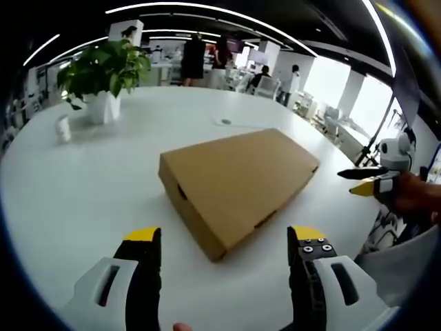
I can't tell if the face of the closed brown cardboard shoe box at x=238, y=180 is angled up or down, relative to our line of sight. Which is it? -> Up.
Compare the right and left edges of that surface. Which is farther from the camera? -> The right edge.
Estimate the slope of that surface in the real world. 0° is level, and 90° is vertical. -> 1°.
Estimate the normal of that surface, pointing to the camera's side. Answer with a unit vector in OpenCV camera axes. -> (0.19, -0.73, -0.65)
